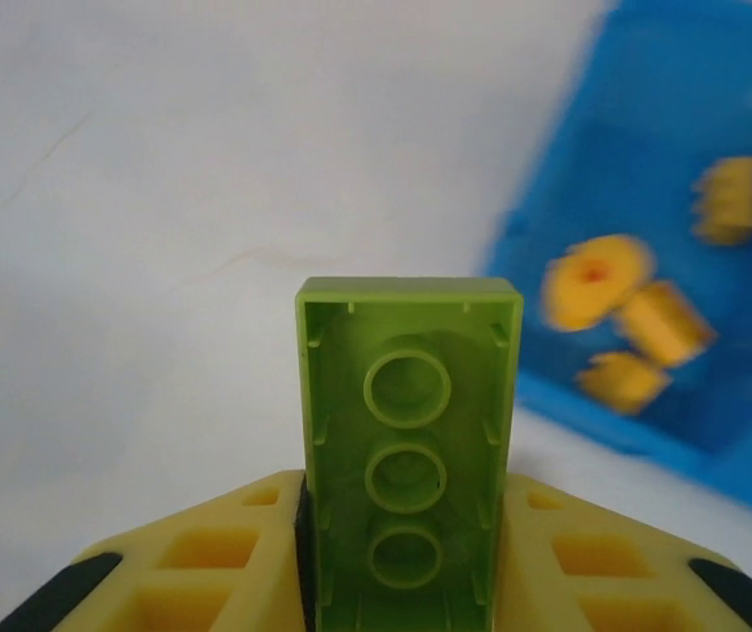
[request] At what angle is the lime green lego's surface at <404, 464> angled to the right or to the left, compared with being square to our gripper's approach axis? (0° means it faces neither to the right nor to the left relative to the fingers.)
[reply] 1° to the left
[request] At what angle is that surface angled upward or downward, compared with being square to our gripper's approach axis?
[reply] 17° upward
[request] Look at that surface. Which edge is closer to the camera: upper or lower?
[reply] The upper edge
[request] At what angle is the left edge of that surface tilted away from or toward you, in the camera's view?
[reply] 0°
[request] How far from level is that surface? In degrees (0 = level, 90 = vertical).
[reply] 26°
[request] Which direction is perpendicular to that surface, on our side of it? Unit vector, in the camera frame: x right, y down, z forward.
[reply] [-0.06, 0.17, -0.98]
